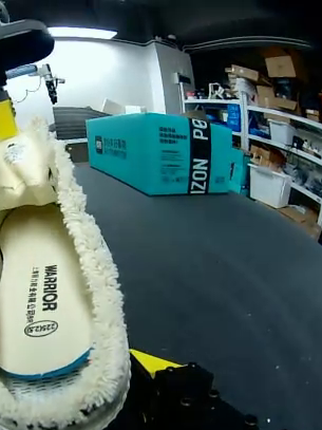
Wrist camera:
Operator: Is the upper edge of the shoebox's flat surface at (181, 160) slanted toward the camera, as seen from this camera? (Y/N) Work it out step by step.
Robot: Normal (right, down, forward): x=0.54, y=0.36, z=-0.77
Result: Y
